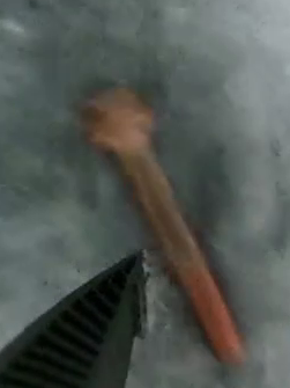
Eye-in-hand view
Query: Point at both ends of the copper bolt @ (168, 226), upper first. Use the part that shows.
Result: (102, 91) and (236, 364)
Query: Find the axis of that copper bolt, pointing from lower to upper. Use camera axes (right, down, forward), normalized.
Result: (-0.44, -0.89, -0.10)
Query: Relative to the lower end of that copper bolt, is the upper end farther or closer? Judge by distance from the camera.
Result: Closer
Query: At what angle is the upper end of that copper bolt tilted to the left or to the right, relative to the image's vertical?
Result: Left by 26 degrees
